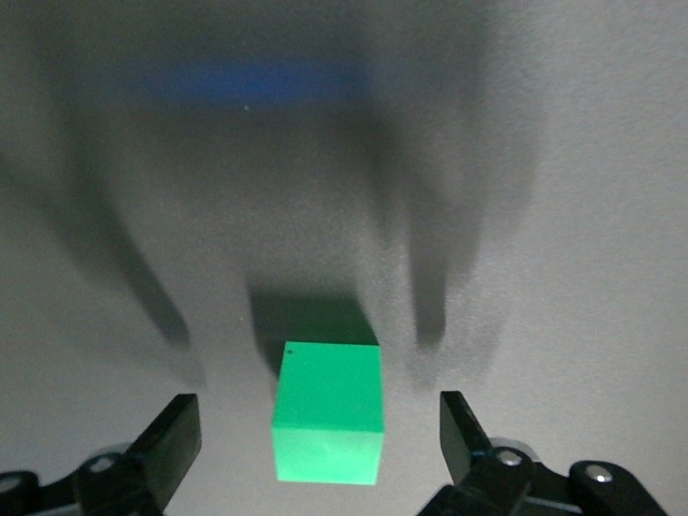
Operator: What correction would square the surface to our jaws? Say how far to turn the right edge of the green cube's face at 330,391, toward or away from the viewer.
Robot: Turn it toward the viewer by 3°.
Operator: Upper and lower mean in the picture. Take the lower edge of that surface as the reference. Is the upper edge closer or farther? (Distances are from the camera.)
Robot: Farther.
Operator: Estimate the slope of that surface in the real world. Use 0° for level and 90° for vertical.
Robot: 86°.
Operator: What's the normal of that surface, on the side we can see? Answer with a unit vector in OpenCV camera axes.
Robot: (0.03, -0.76, -0.65)
